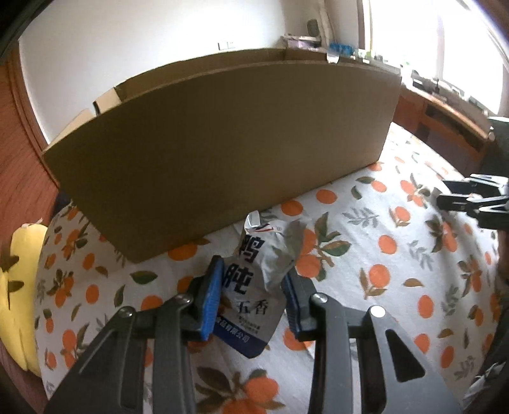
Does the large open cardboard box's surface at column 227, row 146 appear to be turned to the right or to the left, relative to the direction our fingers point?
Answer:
right
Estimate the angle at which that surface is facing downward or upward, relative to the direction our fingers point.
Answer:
35 deg down
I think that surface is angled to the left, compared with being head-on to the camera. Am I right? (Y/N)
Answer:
N
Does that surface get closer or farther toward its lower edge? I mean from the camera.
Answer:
farther
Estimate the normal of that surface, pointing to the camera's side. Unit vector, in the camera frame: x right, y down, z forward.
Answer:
[0.44, 0.69, -0.58]
